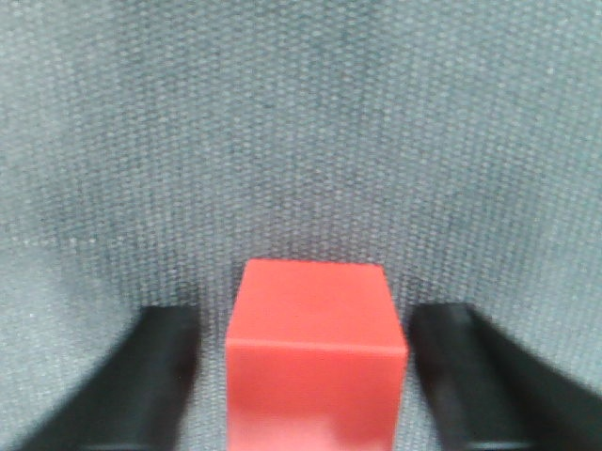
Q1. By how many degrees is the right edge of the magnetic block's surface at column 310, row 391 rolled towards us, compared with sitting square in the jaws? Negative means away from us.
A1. 1

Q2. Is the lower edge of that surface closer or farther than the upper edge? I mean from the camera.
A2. Farther.

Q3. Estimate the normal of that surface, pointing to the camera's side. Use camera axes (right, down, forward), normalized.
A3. (-0.01, 0.35, -0.94)

